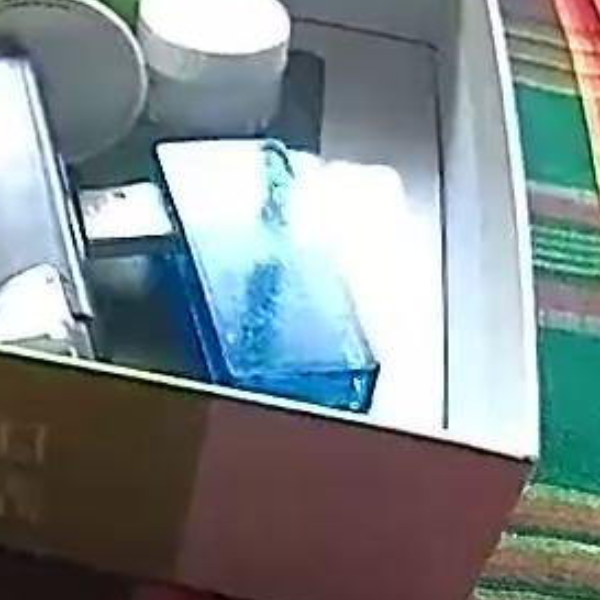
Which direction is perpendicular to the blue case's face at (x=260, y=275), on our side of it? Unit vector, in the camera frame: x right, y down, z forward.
(0.17, -0.74, -0.65)

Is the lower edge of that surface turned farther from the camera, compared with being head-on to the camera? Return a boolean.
false

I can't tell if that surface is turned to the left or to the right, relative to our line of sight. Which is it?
right

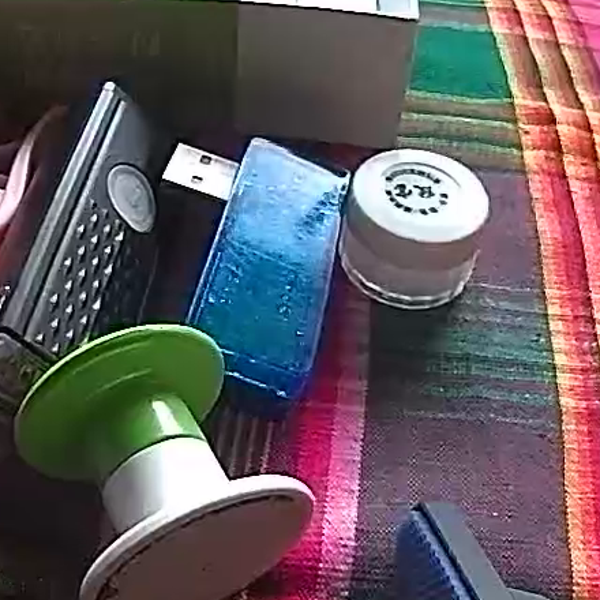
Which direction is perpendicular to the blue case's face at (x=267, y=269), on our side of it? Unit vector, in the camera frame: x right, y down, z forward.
(0.26, -0.56, -0.79)

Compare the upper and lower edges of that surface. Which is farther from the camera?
upper

